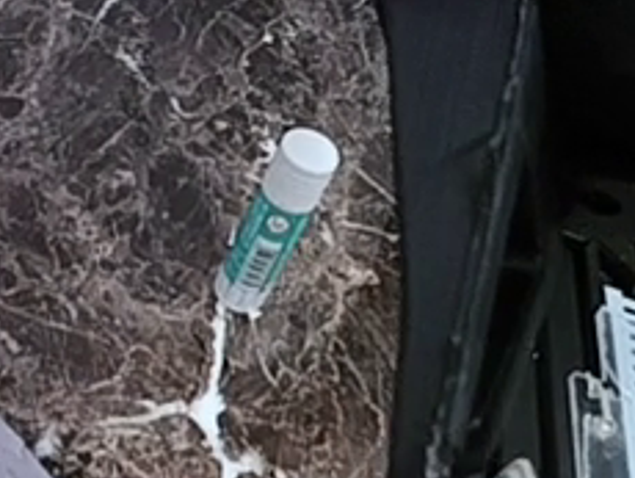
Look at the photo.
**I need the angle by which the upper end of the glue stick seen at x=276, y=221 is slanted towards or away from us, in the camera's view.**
43 degrees towards us

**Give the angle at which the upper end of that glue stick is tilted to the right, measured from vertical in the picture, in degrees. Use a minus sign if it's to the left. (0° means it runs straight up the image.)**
26

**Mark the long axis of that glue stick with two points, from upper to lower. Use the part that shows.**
x=320, y=133 and x=233, y=311

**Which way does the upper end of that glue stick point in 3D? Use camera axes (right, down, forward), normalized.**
x=0.35, y=-0.65, z=-0.67

